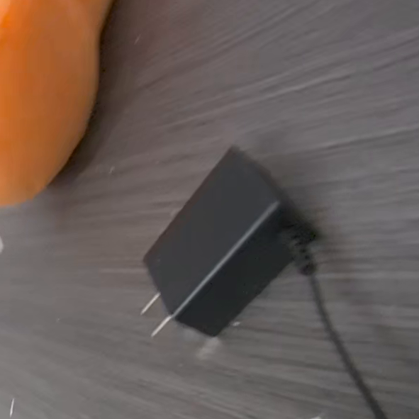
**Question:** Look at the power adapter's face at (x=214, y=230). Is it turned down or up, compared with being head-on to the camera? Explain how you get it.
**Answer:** Normal (right, down, forward): x=-0.62, y=-0.41, z=-0.67
Result: up

